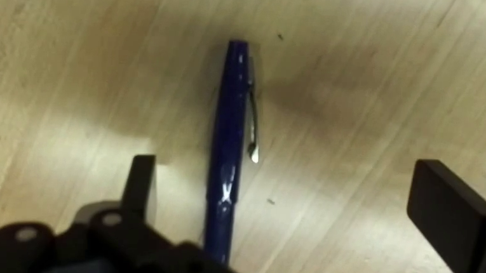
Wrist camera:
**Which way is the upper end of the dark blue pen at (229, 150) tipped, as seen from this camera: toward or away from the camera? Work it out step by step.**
Ends: upper (245, 40); lower (212, 263)
Axis, lower to upper (right, down, forward): (0.15, -0.95, -0.27)
Result: toward

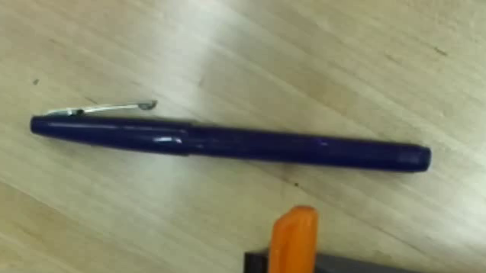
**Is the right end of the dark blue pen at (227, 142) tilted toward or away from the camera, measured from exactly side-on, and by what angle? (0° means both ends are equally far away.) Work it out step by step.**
Ends: right (429, 162); left (30, 124)
Axis, left to right (right, down, forward): (0.99, 0.10, -0.03)
Result: 4 degrees toward

